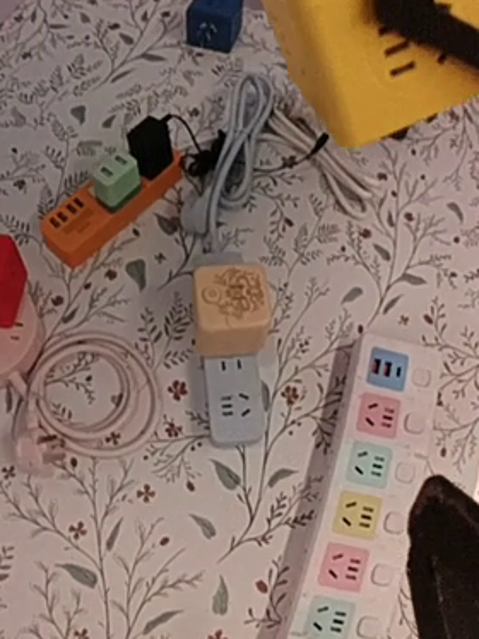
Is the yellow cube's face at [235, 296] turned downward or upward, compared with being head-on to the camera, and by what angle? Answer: 28° up
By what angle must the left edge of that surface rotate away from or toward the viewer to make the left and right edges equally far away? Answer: Turn it 5° away from the viewer
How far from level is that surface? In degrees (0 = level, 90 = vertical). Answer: 0°
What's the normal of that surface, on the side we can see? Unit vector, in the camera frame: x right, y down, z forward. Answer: x=0.08, y=-0.43, z=-0.90
